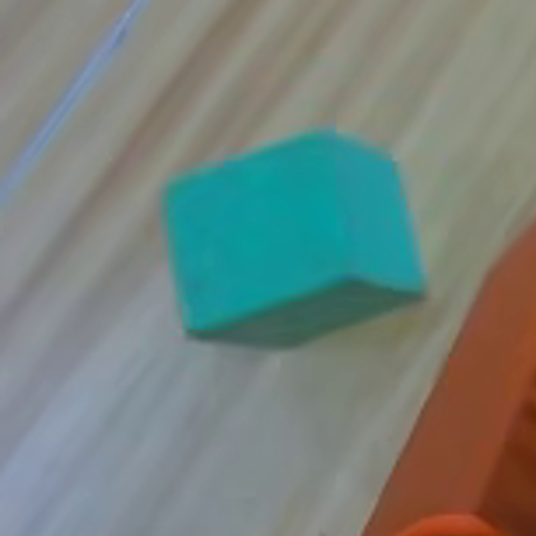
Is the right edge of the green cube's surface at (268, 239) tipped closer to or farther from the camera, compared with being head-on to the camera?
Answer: Closer
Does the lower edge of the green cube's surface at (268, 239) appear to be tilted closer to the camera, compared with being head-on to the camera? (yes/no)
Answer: Yes
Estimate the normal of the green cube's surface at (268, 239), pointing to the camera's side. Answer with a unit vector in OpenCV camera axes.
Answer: (-0.48, -0.15, -0.87)
